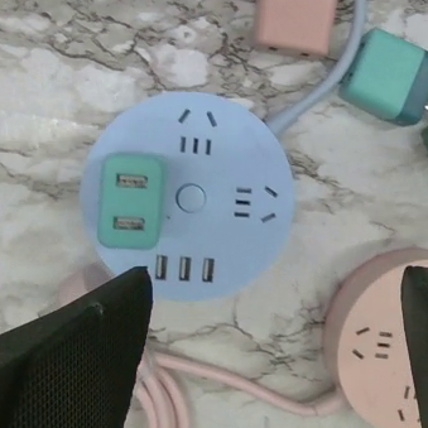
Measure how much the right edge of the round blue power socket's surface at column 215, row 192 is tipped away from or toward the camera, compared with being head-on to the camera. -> 4° away.
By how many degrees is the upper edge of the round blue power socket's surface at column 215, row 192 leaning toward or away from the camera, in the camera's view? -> 4° toward.
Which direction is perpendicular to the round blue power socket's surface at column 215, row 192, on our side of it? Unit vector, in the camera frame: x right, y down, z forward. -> (0.07, 0.11, -0.99)
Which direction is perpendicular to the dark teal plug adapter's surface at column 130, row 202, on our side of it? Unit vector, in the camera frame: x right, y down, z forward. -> (0.10, 0.10, -0.99)
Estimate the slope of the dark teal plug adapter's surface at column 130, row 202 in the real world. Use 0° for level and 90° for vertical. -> 2°.
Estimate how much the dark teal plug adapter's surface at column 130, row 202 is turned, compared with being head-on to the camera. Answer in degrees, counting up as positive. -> -5
